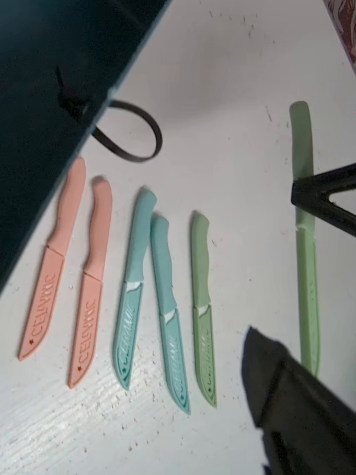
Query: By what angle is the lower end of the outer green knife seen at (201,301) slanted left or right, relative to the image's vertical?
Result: right by 3°
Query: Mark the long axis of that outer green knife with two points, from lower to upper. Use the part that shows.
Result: (207,406) and (197,212)
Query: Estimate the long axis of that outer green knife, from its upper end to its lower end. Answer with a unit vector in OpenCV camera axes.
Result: (0.01, 1.00, -0.07)
